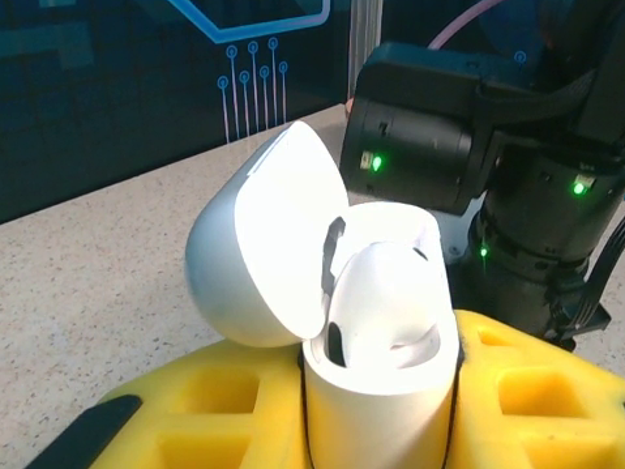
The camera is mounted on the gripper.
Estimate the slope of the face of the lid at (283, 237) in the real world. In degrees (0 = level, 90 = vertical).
59°

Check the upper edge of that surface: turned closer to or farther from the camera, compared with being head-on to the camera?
Farther from the camera

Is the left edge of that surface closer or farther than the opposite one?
Closer

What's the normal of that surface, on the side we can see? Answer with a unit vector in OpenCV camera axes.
[0.85, -0.38, -0.36]

